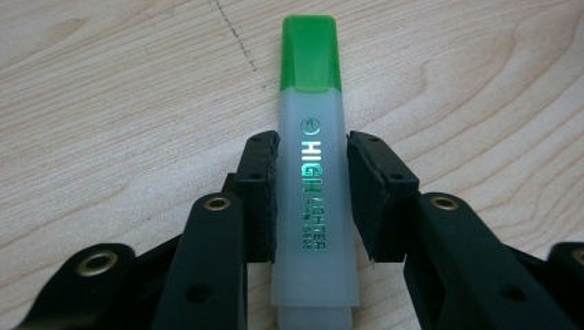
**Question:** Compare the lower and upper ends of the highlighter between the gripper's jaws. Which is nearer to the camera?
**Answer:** the lower end

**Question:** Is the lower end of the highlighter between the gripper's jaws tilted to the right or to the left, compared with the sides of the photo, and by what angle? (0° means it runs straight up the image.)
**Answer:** to the right by 1 deg

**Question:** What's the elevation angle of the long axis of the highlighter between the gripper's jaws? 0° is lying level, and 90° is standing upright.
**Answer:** 2 deg

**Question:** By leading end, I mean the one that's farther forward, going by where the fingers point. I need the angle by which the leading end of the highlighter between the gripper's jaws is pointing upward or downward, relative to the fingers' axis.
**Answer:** upward by 47 deg

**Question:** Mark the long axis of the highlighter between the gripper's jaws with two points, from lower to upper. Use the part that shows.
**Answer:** (316, 329) and (309, 15)

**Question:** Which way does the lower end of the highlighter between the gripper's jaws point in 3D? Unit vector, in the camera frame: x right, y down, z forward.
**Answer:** [-0.01, 0.90, -0.43]

